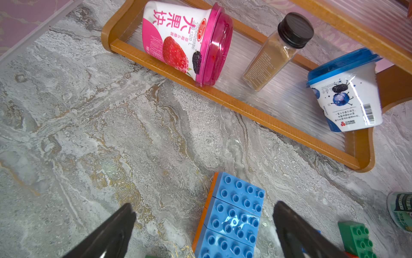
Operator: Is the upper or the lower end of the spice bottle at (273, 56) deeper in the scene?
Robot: Lower
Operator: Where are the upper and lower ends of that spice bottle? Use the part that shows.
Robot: (305, 18) and (249, 85)
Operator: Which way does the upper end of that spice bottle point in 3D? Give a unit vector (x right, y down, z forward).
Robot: x=0.28, y=-0.36, z=-0.89
